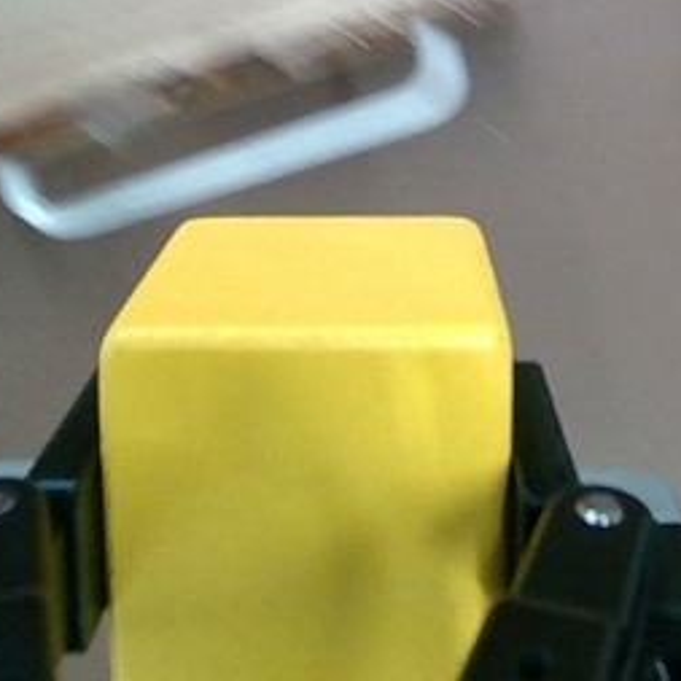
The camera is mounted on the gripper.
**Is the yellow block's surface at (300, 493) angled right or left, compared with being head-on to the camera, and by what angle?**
5° left

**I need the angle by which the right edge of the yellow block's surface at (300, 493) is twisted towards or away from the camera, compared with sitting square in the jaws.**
0°

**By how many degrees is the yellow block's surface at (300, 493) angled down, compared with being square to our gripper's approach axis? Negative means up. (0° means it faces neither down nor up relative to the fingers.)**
-4

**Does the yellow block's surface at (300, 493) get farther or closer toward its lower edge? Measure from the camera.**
farther

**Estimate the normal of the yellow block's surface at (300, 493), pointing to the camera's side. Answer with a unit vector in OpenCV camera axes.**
(-0.04, 0.33, -0.94)

